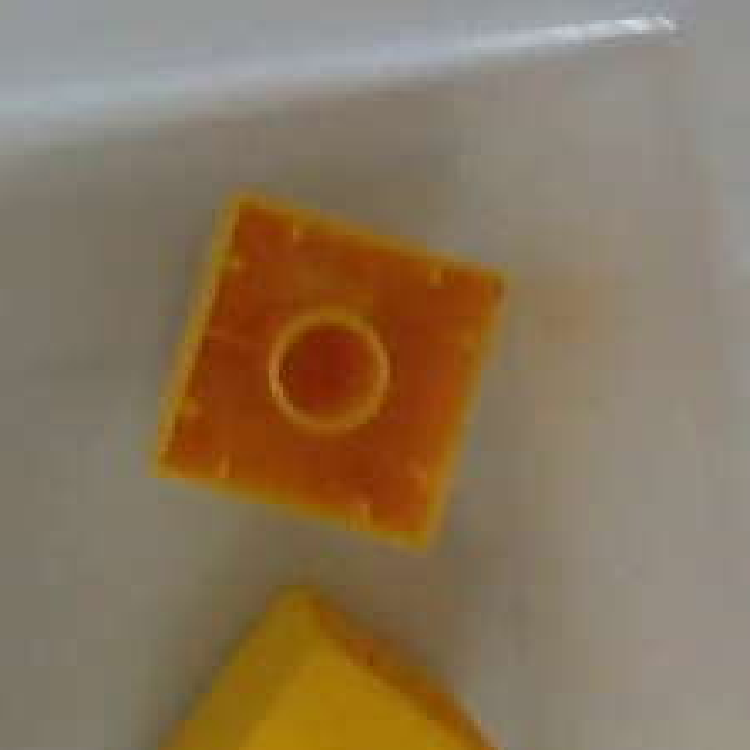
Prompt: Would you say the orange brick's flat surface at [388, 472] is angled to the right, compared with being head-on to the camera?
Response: yep

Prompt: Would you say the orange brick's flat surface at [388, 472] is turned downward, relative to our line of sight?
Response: yep

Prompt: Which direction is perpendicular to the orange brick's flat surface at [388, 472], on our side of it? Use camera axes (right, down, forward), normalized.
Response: x=0.13, y=0.17, z=-0.98

